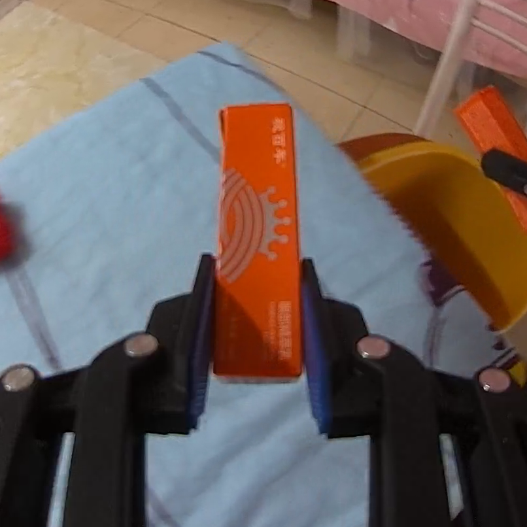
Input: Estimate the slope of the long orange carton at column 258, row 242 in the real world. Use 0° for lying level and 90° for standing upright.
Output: 3 deg.
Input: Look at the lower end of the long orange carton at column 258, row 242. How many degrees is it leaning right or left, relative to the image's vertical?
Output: 0 deg.
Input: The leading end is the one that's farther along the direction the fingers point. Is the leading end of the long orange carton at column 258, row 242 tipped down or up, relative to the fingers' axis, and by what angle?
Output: 44 deg up.
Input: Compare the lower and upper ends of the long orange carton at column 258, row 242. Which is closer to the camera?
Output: The lower end.
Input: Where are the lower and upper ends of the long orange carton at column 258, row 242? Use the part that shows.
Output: column 258, row 380 and column 258, row 104
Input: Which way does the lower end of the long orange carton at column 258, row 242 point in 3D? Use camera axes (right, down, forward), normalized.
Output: [0.01, 0.95, -0.31]
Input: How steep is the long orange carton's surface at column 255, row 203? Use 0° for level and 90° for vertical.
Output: 2 deg.
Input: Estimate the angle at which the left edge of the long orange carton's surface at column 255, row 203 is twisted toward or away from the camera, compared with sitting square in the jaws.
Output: 3 deg away from the camera.
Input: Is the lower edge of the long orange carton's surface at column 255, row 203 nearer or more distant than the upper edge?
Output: Nearer.
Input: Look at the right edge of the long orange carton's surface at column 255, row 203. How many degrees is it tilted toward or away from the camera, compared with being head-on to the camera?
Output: 2 deg toward the camera.
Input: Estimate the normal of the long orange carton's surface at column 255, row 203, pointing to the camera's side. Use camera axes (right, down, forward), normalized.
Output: [-0.02, -0.33, -0.94]
